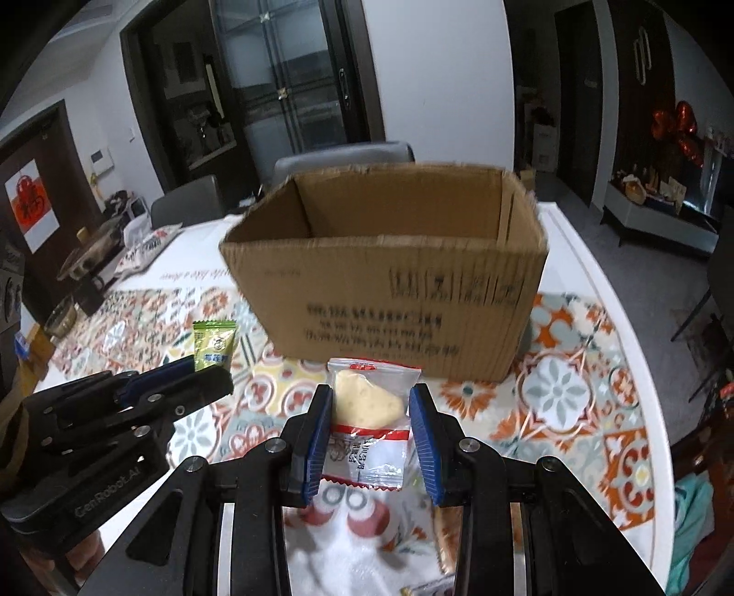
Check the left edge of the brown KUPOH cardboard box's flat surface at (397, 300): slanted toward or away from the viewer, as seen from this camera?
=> away from the viewer
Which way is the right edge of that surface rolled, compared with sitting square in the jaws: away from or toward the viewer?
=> toward the viewer
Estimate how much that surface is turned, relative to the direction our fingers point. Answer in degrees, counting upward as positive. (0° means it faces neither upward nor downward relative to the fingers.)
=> -35
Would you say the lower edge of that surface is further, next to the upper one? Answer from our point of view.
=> yes
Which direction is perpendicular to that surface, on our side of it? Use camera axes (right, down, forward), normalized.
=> [-0.25, 0.71, -0.66]
